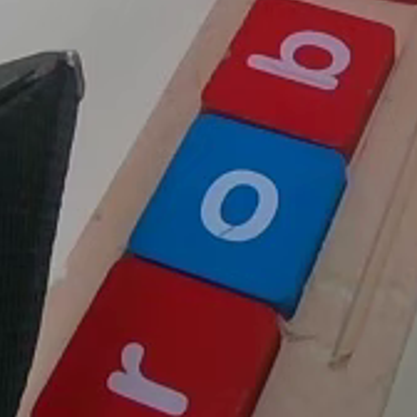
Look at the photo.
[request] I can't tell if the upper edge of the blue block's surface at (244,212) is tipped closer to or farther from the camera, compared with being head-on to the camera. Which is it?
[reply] Farther from the camera.
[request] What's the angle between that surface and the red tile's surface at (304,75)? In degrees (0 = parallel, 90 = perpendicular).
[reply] 1°.
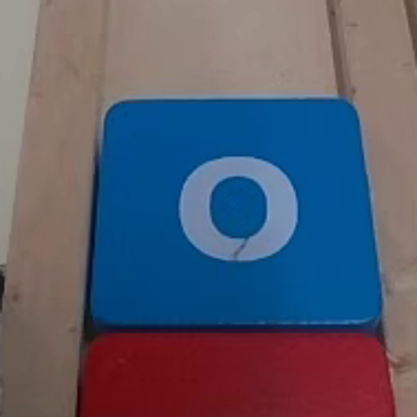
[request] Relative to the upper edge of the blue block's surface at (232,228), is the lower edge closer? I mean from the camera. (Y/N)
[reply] Y
